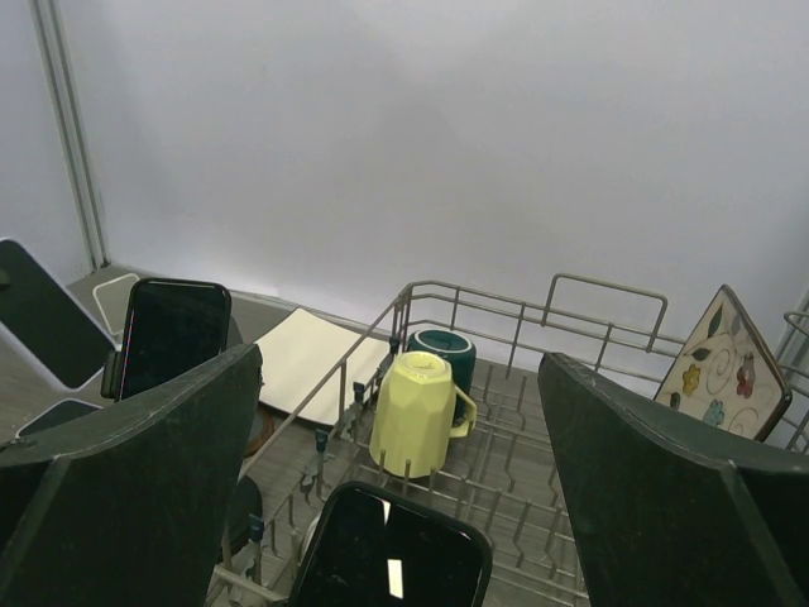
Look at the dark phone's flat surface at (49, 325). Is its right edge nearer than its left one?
no
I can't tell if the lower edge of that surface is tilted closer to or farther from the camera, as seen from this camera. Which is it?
closer to the camera
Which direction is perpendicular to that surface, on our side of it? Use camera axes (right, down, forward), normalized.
[0.77, -0.26, -0.58]
